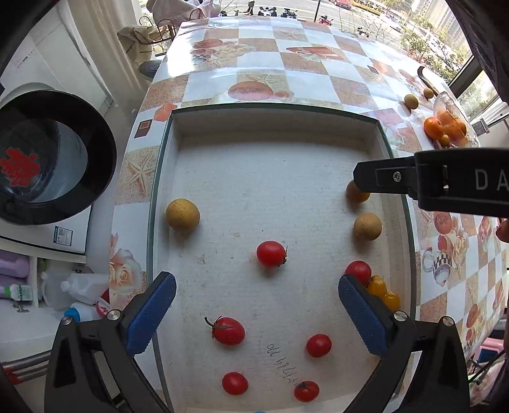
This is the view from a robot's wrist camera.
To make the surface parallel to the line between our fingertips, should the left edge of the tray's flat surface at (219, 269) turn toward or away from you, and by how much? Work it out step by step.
Normal (right, down, forward): [0.02, -0.30, -0.95]
Line between the fingertips: [1.00, 0.01, 0.00]
Result: turn it 1° away from me
